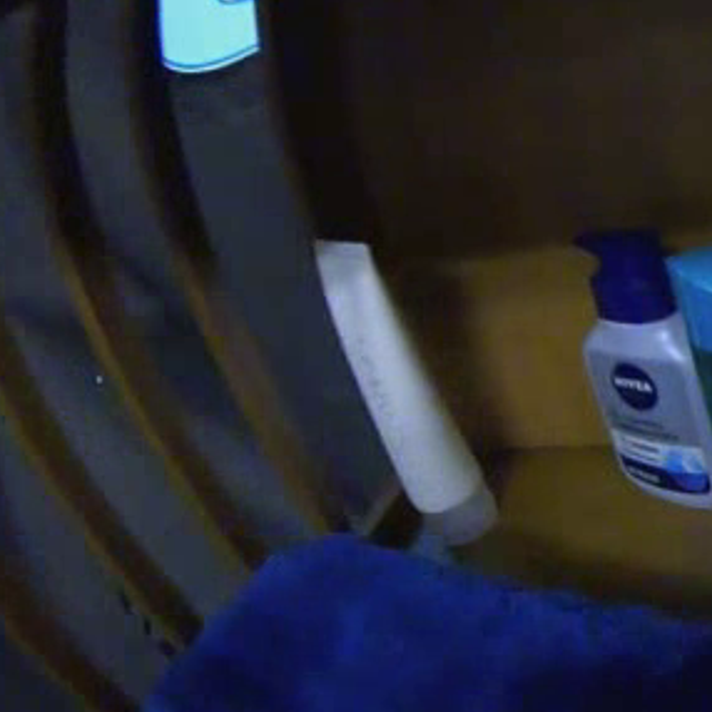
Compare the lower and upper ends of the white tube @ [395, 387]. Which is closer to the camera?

upper

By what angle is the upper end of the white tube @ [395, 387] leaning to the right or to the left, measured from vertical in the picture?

25° left

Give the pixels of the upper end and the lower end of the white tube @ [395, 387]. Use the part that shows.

[333, 233] and [475, 538]

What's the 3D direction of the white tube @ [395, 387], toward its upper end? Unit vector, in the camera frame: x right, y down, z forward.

[-0.41, -0.86, -0.31]

